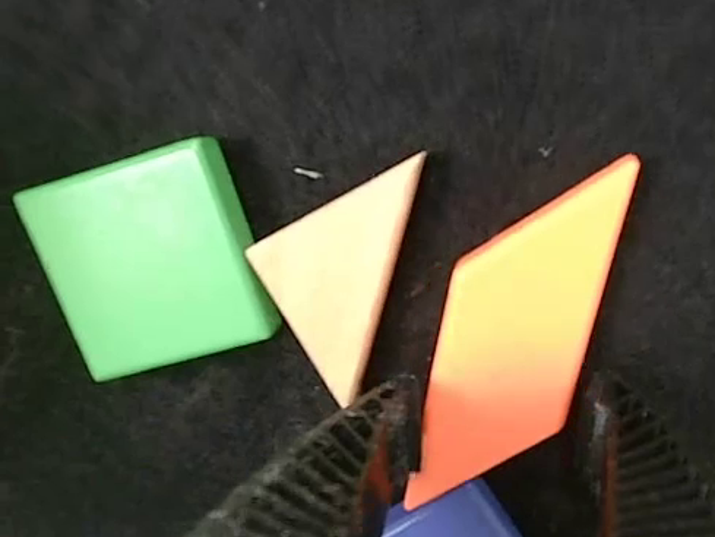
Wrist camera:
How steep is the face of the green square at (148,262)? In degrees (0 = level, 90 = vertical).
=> 2°.
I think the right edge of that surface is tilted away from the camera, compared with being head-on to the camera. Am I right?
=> Nope.
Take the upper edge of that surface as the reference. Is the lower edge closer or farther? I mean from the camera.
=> Farther.
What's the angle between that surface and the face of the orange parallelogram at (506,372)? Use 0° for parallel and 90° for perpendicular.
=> 5°.
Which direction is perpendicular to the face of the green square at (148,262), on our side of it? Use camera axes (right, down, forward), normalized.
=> x=-0.21, y=0.24, z=-0.95
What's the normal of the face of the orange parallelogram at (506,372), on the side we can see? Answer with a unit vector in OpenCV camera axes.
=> x=-0.13, y=0.19, z=-0.97
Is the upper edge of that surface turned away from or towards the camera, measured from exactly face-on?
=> Towards.
